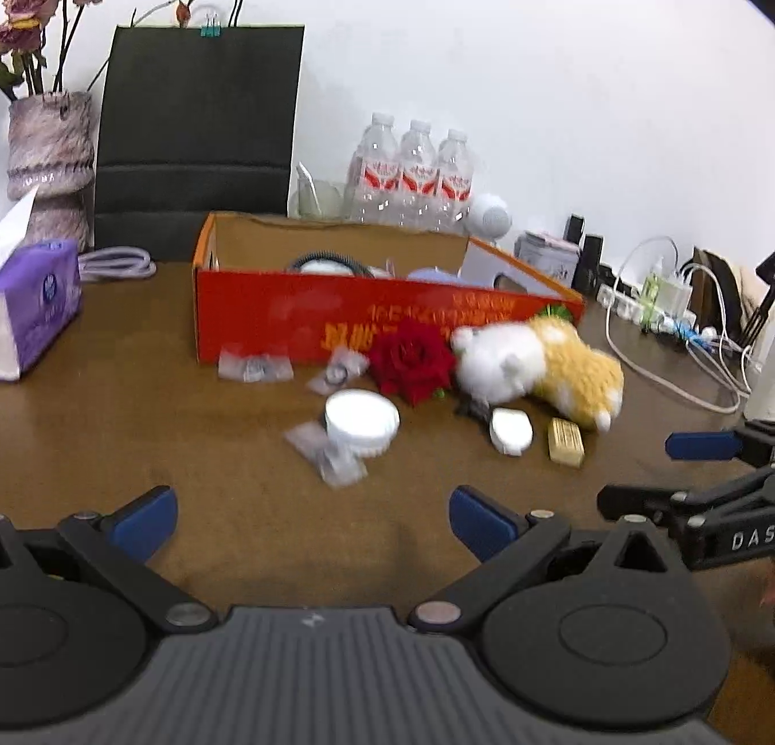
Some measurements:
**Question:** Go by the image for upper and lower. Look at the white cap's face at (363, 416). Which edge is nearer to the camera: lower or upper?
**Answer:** The lower edge.

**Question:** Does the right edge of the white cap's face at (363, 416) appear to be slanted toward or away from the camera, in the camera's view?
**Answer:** Away.

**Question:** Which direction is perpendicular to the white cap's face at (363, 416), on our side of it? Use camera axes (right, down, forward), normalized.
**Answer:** [0.22, -0.83, -0.52]

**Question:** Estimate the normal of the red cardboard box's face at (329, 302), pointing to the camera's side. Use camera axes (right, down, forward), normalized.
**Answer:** [0.31, 0.54, -0.78]

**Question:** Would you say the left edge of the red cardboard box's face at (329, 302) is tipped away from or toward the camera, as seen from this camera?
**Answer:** Toward.

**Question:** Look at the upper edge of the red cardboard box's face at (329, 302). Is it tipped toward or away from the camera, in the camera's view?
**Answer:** Toward.

